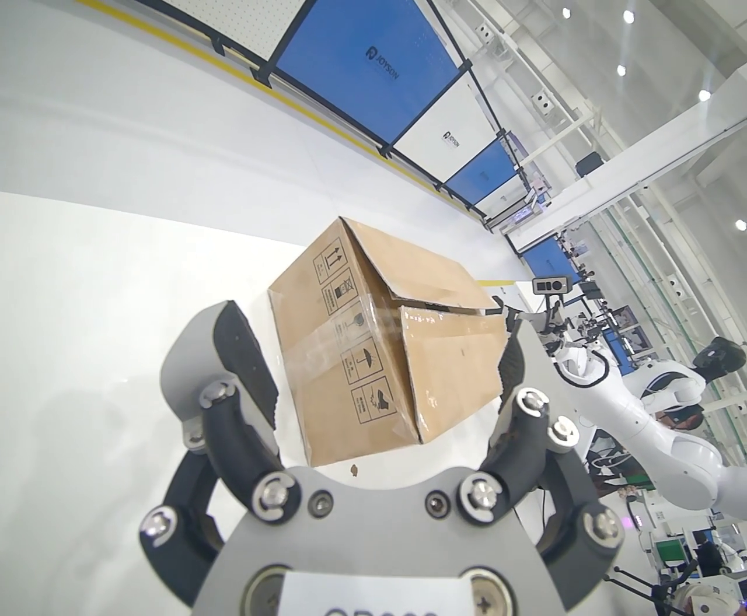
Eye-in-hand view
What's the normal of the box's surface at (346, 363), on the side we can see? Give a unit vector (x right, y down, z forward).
[-0.64, -0.04, -0.77]

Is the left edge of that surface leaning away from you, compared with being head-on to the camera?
Yes.

